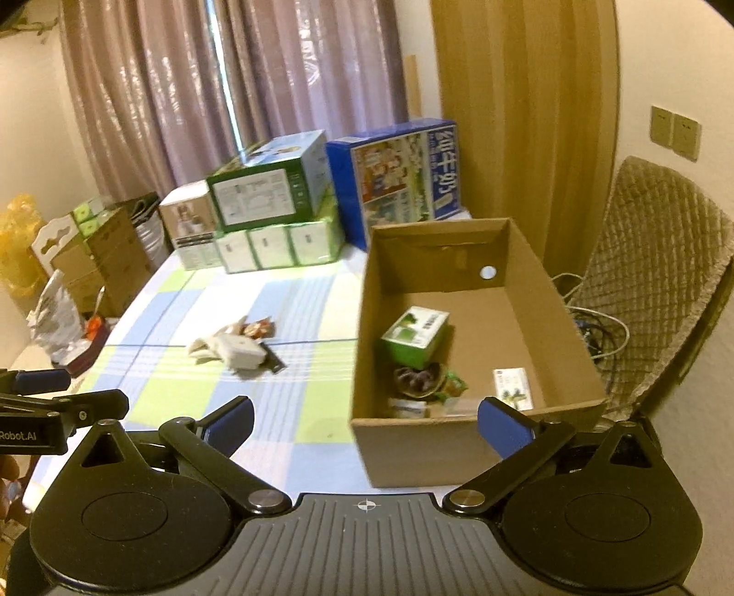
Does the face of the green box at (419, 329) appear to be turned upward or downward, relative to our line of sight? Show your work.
Normal (right, down, forward): (0.00, -0.93, -0.37)
Result: Up
